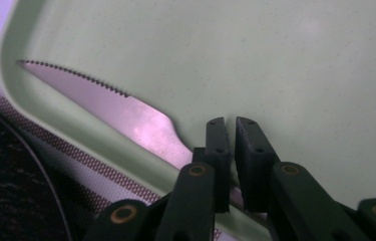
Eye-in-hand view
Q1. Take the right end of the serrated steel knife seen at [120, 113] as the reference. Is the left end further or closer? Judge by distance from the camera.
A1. Further.

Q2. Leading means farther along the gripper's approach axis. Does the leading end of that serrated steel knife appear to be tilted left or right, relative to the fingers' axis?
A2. Left.

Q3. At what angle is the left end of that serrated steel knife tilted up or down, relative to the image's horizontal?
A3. Up by 31°.

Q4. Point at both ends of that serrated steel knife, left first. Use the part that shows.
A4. [23, 55] and [193, 156]

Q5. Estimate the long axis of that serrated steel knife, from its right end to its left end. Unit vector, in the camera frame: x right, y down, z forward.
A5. x=-0.85, y=-0.48, z=0.23

